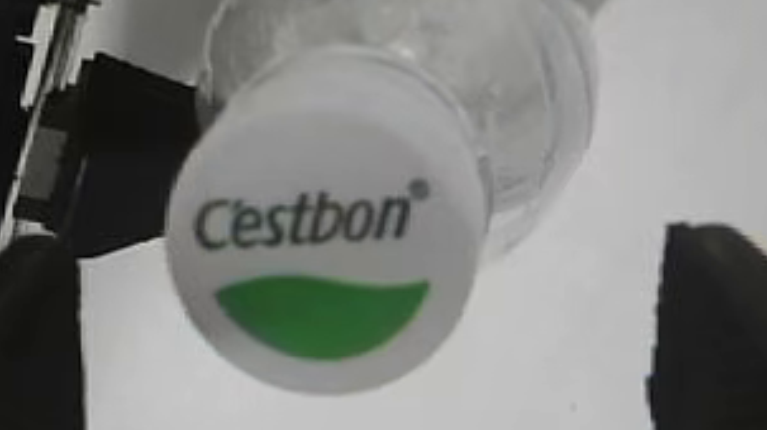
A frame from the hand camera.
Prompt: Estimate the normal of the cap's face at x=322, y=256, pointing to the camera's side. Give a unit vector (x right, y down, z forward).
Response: (-0.13, 0.28, -0.95)

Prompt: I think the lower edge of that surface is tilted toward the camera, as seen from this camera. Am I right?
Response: no

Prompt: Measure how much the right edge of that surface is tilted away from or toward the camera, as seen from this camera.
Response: toward by 11°

